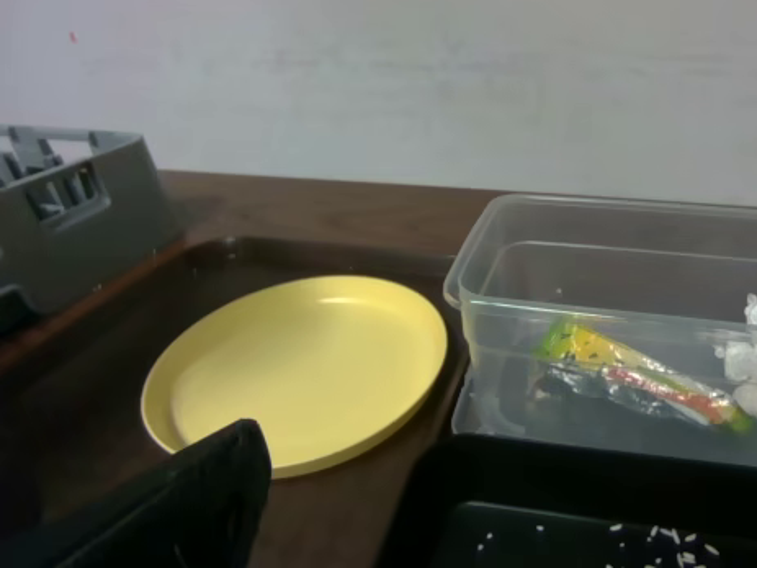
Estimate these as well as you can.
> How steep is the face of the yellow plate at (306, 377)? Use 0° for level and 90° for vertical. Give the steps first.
Normal (right, down, forward): (-0.15, -0.84, -0.53)
Up: (-0.17, -0.83, -0.53)
Result: 1 degree
